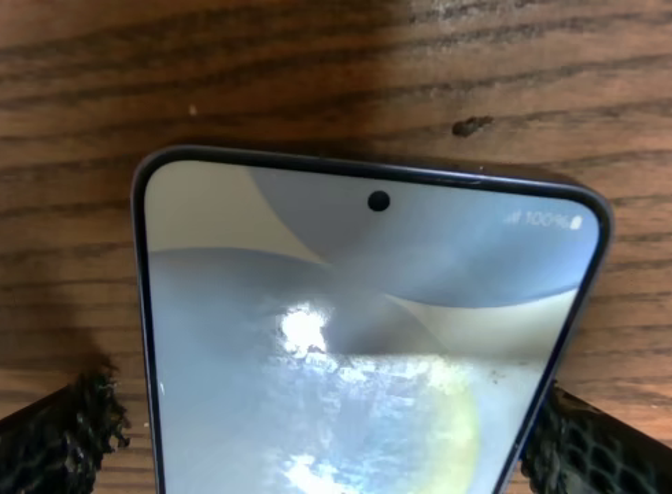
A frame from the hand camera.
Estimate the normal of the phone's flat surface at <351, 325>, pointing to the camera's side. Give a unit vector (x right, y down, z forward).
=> [0.02, 0.42, -0.91]
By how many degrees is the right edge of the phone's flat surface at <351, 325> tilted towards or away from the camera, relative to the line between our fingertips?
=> 0°
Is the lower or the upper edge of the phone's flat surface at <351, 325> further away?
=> the lower edge
